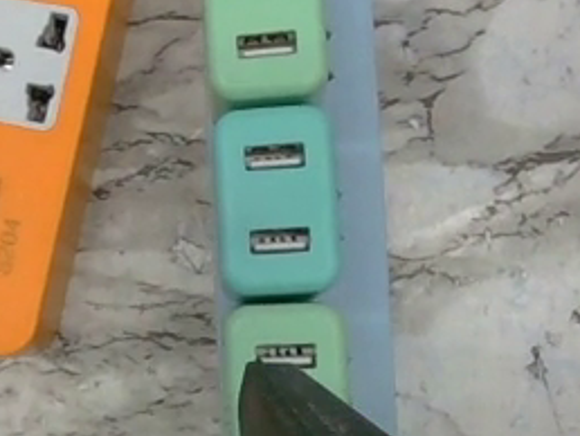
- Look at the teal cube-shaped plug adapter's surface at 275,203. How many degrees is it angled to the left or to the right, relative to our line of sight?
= right by 2°
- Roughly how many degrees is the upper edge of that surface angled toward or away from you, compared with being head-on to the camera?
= away by 7°
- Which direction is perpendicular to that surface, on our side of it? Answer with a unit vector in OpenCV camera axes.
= x=0.05, y=-0.10, z=-0.99
